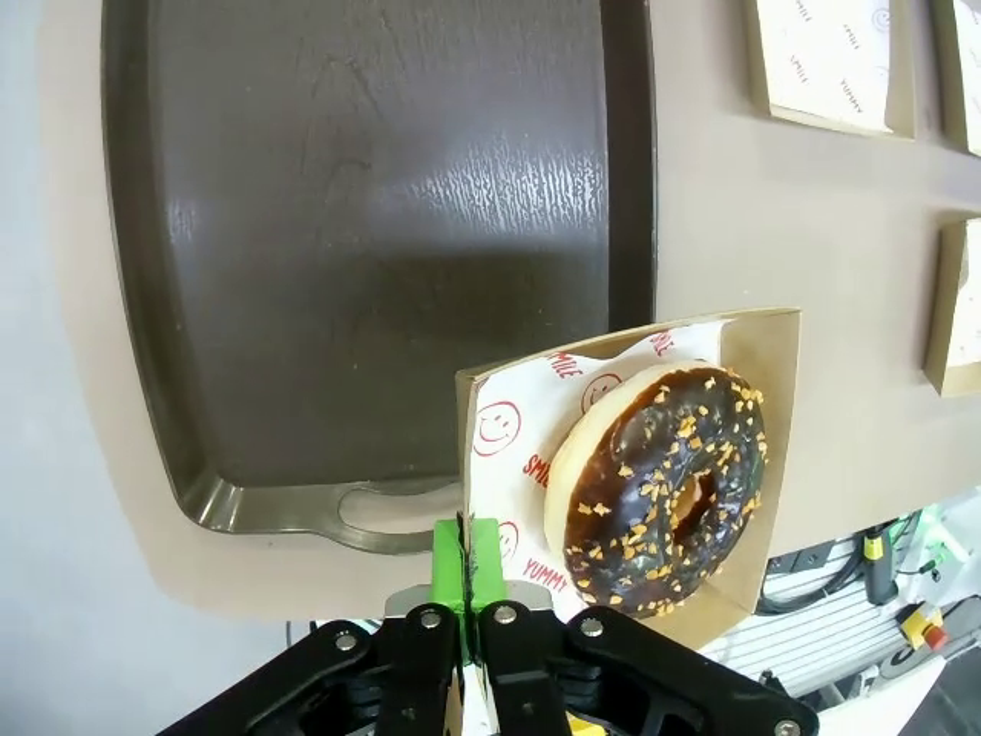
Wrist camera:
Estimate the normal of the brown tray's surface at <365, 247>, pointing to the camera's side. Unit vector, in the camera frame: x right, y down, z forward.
[0.11, 0.34, -0.93]
